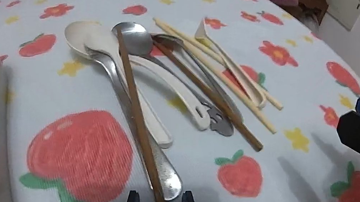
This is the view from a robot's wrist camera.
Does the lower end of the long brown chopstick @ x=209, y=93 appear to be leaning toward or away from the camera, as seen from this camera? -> toward
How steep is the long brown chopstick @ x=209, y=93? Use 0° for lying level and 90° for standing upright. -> 0 deg
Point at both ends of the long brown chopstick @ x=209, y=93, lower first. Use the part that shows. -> x=261, y=149 and x=154, y=41
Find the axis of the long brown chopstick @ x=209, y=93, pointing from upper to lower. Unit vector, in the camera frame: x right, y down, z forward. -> [0.57, 0.65, -0.51]
